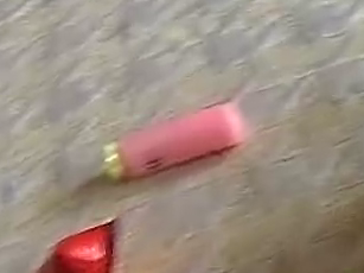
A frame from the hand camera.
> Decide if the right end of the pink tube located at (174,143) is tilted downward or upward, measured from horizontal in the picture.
up
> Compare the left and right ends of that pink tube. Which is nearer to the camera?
right
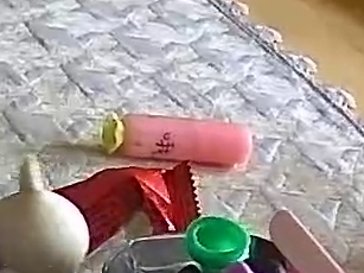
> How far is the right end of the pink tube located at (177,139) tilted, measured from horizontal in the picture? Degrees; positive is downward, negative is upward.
5
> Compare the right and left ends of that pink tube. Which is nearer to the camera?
left
